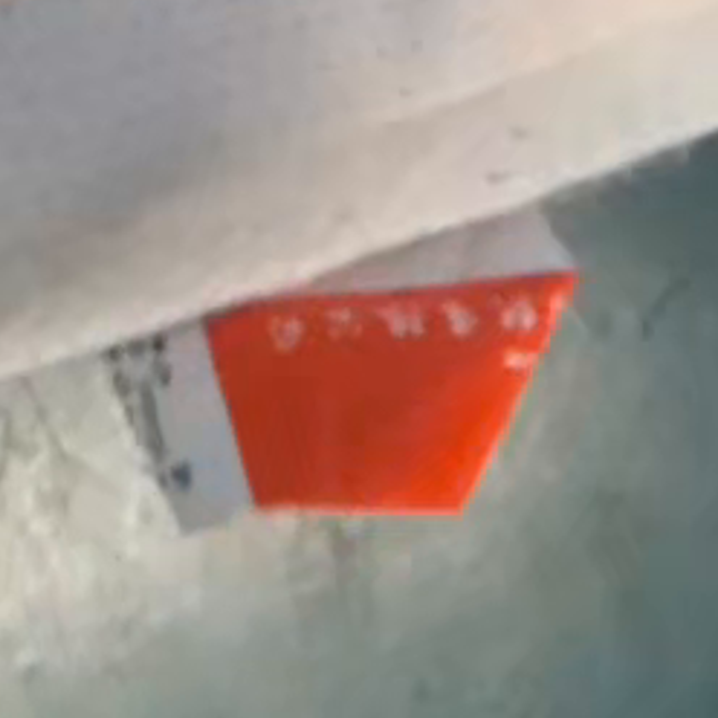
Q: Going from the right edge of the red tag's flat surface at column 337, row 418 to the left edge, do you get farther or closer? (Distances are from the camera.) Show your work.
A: Normal (right, down, forward): (0.23, 0.43, -0.87)
Result: Closer
